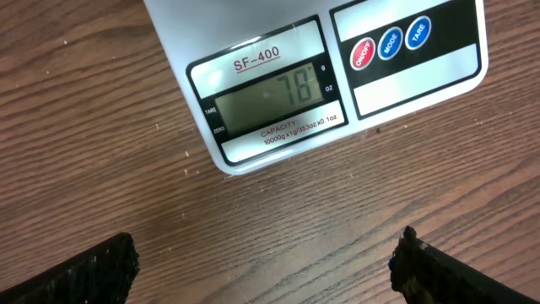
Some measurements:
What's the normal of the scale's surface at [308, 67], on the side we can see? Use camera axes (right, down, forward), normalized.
[0.06, 0.29, -0.95]
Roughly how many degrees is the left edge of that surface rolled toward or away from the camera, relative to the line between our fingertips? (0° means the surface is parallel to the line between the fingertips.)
Toward the camera by 4°
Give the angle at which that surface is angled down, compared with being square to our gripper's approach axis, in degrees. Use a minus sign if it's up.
-9
